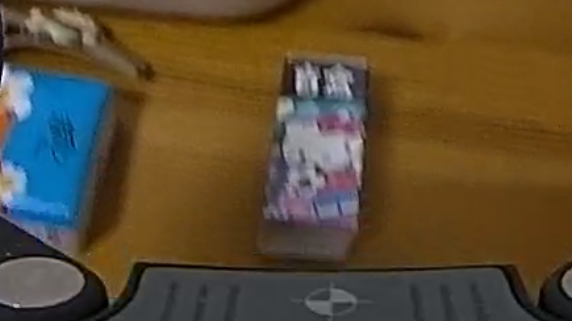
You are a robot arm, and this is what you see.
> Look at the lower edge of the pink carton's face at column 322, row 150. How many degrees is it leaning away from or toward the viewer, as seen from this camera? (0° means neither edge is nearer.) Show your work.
Normal (right, down, forward): x=-0.01, y=-0.49, z=-0.87
Result: toward by 30°
